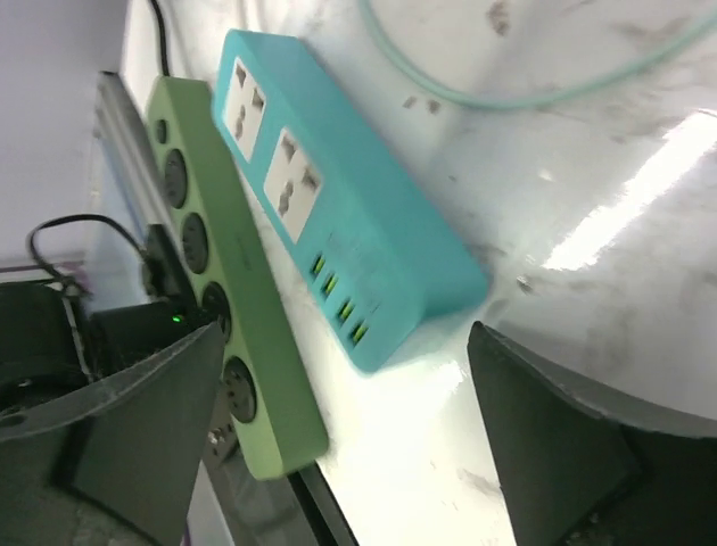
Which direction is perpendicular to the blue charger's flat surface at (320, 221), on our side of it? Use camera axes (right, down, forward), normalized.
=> [-0.74, 0.12, -0.66]
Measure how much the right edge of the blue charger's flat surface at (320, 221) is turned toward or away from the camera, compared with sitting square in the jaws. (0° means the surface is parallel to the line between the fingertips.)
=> Toward by 49°
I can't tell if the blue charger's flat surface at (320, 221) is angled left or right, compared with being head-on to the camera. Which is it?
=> Left
